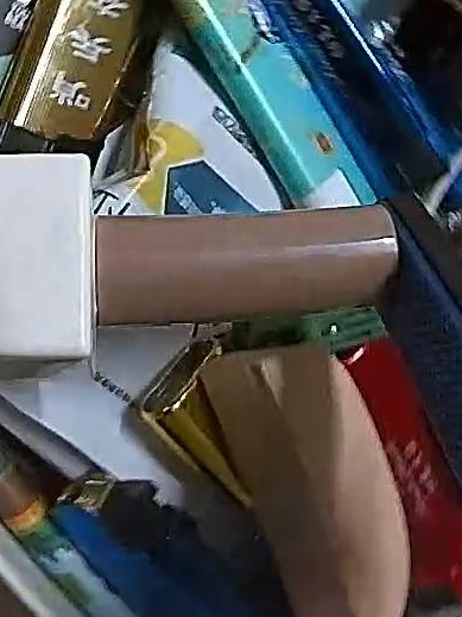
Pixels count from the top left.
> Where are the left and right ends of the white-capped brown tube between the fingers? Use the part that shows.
[96, 271] and [397, 254]
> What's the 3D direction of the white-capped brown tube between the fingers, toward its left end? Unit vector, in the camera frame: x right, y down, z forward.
[-0.98, 0.05, -0.19]
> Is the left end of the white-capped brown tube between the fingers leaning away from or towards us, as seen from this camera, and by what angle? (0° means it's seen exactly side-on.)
Towards by 13°
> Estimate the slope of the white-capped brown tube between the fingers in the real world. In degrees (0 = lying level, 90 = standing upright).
11°
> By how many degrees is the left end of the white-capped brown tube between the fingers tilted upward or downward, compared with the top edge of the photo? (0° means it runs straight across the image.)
Down by 3°
